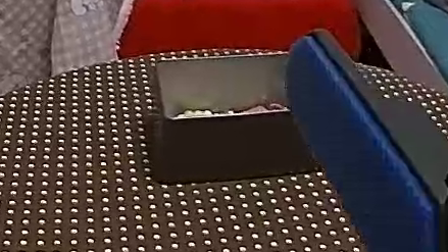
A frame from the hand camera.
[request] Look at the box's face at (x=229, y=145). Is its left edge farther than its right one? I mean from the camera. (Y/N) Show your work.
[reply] Normal (right, down, forward): [0.18, 0.58, -0.80]
Result: N
